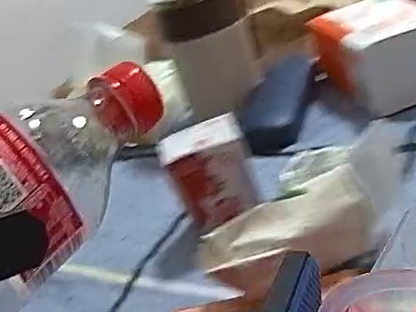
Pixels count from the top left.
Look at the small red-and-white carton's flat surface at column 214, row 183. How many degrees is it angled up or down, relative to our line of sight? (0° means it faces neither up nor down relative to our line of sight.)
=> Down by 32 deg
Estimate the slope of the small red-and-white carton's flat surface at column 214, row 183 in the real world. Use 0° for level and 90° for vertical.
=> 85 deg
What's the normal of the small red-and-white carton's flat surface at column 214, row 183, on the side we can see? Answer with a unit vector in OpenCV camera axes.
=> [0.10, 0.49, -0.86]
